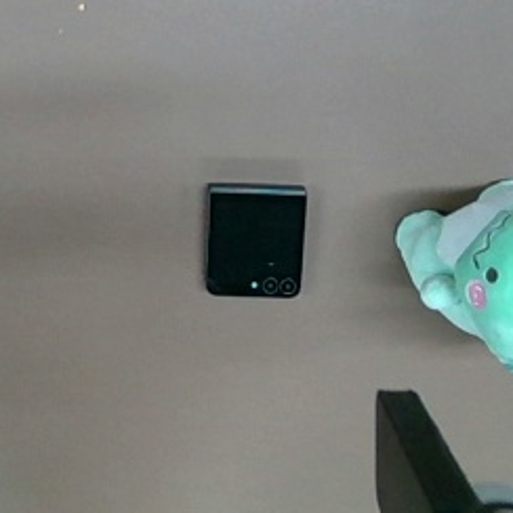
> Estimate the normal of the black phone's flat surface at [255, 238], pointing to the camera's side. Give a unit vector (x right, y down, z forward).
(0.05, 0.34, -0.94)
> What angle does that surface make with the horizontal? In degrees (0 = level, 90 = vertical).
1 degree
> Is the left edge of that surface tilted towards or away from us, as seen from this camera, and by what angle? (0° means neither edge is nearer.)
Towards by 3 degrees
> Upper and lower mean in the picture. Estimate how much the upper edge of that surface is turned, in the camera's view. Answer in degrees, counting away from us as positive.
-19
